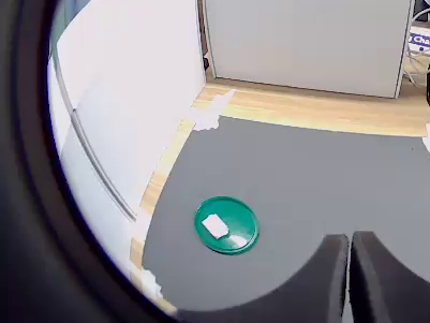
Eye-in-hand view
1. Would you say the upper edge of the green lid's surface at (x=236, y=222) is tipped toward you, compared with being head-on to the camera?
no
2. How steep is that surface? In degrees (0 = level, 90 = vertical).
0 degrees
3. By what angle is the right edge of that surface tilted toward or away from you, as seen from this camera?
15 degrees toward
